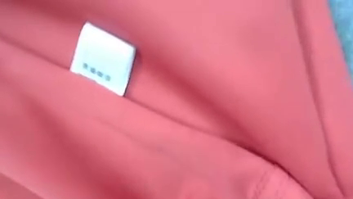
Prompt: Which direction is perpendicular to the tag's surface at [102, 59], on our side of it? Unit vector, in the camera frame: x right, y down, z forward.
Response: x=-0.24, y=0.21, z=-0.95

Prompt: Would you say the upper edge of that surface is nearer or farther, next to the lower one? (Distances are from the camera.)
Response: nearer

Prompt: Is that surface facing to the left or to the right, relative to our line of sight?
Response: left

